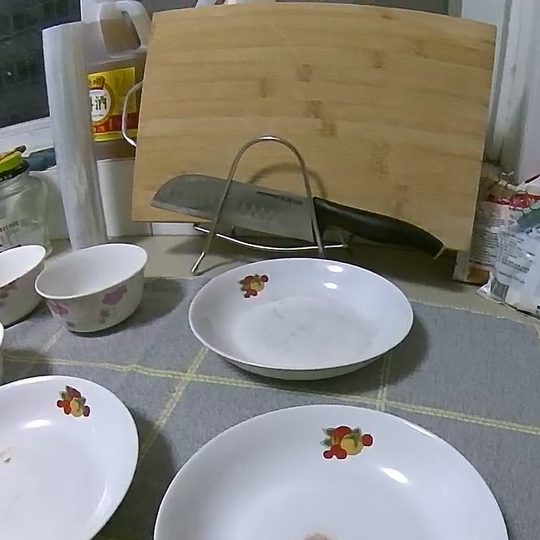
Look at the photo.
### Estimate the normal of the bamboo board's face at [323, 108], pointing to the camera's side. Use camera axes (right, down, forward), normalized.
(-0.23, 0.11, -0.97)

